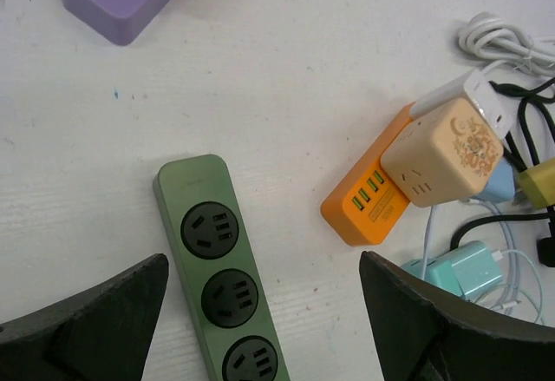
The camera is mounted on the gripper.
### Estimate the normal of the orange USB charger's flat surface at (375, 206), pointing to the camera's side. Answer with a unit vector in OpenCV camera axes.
(0.37, -0.17, -0.91)

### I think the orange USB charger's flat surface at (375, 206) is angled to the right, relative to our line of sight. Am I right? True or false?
true

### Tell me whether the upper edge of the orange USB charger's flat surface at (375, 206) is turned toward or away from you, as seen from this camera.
away

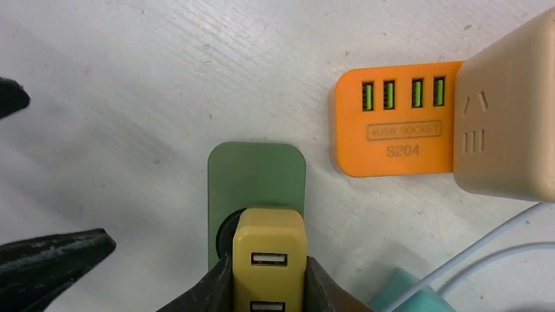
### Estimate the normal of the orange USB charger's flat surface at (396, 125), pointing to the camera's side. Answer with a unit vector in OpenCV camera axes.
(-0.07, 0.01, -1.00)

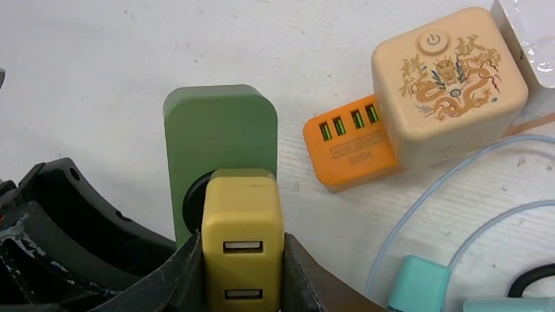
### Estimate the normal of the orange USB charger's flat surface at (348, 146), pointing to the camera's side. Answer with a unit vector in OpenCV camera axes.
(-0.29, -0.23, -0.93)

